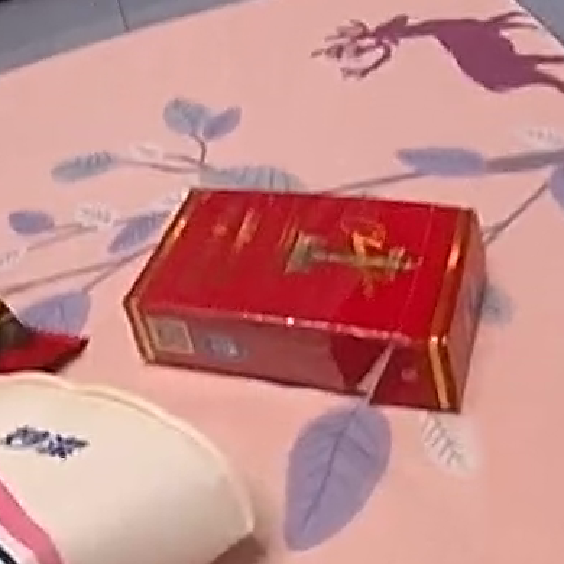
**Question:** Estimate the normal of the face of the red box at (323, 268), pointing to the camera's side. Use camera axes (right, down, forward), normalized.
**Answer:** (-0.17, -0.74, -0.65)

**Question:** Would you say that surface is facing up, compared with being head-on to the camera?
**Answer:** yep

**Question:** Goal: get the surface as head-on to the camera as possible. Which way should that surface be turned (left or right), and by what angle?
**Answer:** turn it right by 12°

